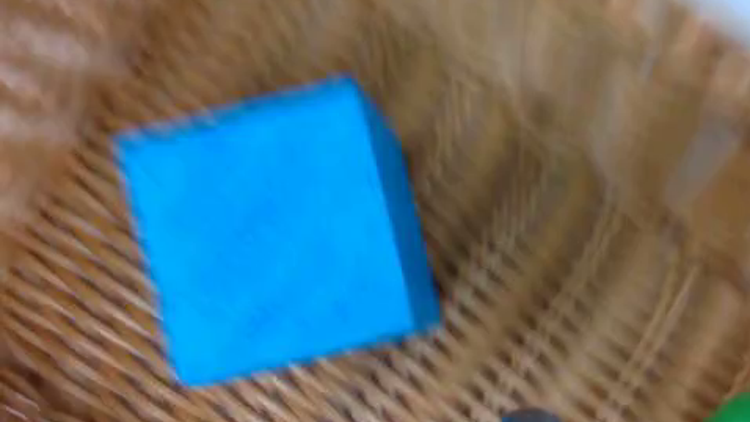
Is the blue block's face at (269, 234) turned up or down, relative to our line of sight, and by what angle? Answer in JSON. {"direction": "down", "degrees": 1}
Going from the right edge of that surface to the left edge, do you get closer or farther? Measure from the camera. Farther.
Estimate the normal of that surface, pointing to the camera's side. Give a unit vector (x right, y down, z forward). x=-0.15, y=0.00, z=-0.99
